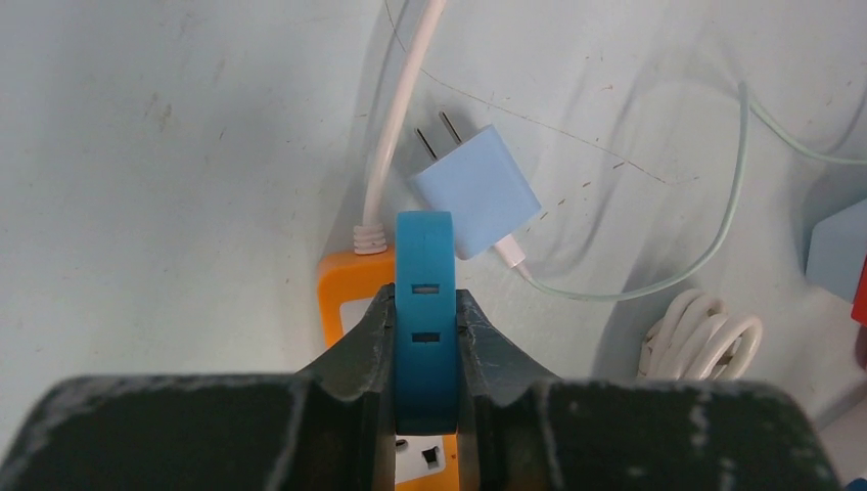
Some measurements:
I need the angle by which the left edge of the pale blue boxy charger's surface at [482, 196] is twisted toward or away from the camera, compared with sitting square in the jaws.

Toward by 9°.

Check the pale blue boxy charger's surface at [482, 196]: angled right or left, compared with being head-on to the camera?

Right.

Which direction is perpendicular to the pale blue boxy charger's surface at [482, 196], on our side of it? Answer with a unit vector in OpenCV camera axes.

(0.15, 0.14, -0.98)

